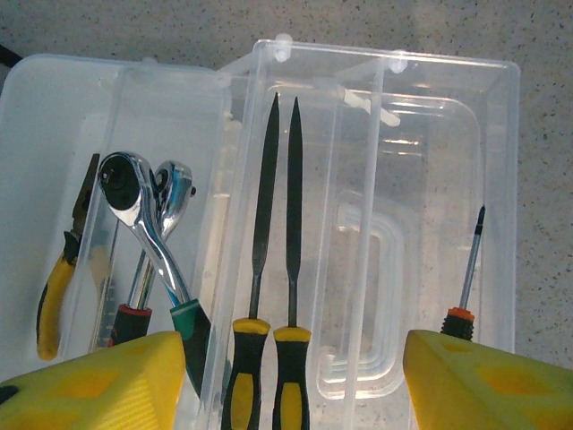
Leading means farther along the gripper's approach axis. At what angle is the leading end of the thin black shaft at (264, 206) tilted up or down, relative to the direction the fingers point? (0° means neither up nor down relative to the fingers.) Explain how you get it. Ends: upper (276, 93); lower (252, 318)
Axis, lower to upper (right, down, forward): (0.09, -0.97, 0.23)
Fingers: (0.01, -0.43, 0.90)
Result: 51 deg up
